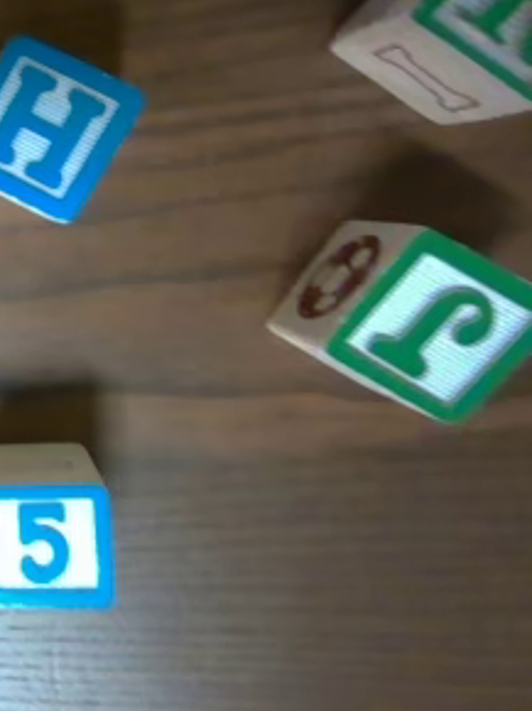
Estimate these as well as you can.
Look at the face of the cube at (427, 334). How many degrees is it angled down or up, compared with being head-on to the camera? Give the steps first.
Normal (right, down, forward): x=0.32, y=0.19, z=-0.93
Result: 11 degrees down
